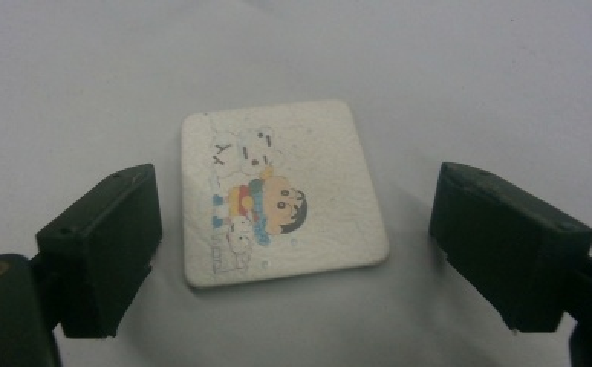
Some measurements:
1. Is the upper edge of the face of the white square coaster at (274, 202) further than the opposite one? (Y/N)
Y
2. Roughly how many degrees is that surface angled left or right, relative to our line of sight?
1° right
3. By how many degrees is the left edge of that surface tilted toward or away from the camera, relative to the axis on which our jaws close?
0°
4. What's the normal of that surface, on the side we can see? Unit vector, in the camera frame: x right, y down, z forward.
x=0.08, y=-0.42, z=-0.90
